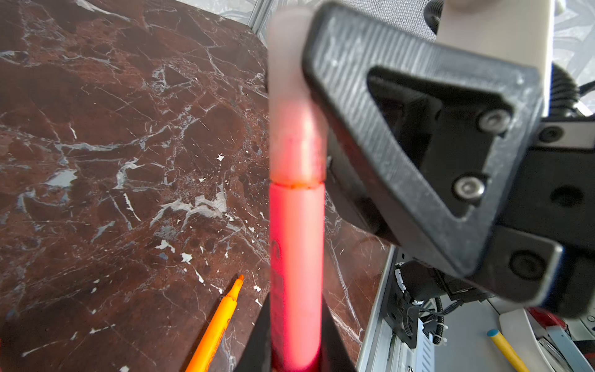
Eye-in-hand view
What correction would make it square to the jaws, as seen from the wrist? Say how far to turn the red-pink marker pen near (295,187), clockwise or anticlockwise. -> Turn it 2 degrees clockwise
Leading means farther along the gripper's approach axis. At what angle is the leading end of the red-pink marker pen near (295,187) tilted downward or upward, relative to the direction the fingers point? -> 74 degrees up
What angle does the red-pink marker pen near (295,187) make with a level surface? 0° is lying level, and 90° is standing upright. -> 39 degrees
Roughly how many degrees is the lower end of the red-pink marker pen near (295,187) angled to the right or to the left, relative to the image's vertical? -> 2 degrees right
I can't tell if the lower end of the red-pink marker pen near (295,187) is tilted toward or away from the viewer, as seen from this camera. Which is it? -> Away
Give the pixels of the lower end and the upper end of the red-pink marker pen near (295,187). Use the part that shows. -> (302,371) and (287,8)
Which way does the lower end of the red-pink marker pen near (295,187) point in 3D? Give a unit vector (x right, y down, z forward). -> x=0.04, y=0.98, z=0.19
